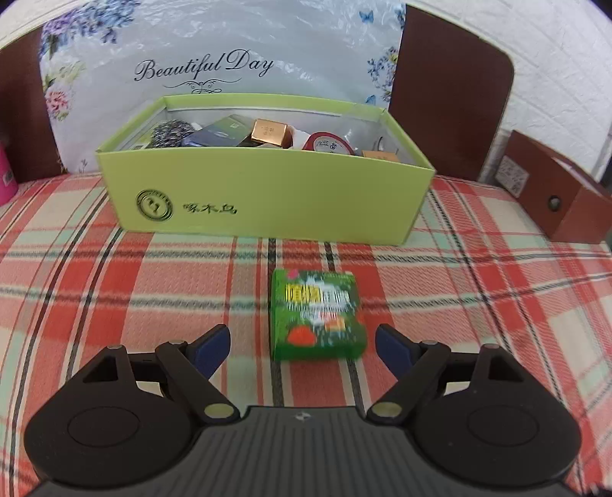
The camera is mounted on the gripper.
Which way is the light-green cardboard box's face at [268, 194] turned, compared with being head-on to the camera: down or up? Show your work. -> Normal (right, down, forward): x=0.04, y=0.72, z=-0.69
Result: down
